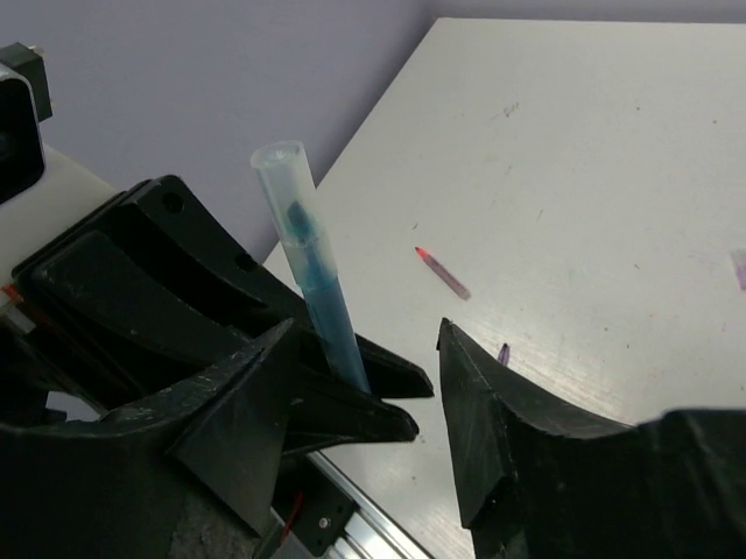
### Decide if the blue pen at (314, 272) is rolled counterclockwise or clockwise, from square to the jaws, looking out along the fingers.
counterclockwise

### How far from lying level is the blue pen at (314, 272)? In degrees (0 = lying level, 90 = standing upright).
63°

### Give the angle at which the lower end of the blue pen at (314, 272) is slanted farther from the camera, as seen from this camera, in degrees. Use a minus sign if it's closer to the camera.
39

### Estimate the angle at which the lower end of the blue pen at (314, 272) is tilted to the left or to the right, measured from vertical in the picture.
19° to the right

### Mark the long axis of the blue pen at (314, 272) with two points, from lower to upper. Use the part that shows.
(357, 396) and (272, 144)

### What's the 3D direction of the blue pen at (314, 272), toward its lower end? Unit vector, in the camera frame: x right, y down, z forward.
(0.18, 0.76, 0.62)

